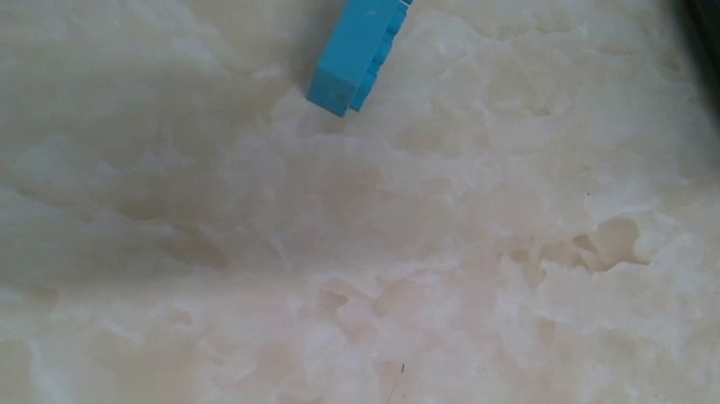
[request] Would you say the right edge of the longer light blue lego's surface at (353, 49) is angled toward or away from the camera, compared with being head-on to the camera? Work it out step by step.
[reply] Normal (right, down, forward): [0.23, -0.22, -0.95]
Result: away
